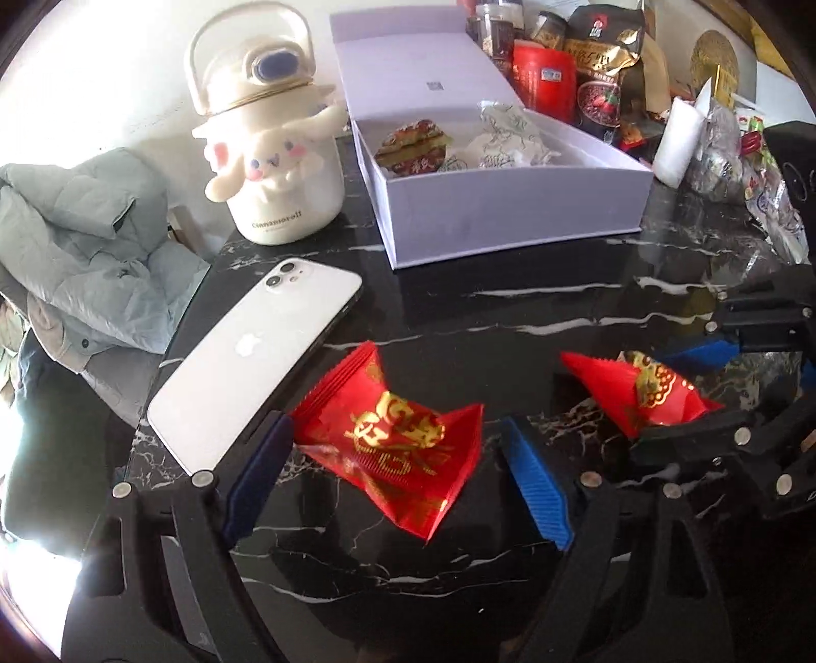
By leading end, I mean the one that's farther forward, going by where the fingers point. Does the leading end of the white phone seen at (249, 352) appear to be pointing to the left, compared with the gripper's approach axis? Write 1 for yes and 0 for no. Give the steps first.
Ends: upper (343, 259); lower (165, 453)
Axis, lower to upper (right, down, forward): (0.51, -0.69, 0.52)
Fingers: (-0.04, -0.28, 0.96)
Result: 0
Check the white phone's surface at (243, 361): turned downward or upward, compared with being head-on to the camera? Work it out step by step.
Normal (right, down, forward): (-0.07, -0.63, -0.77)
Result: Upward
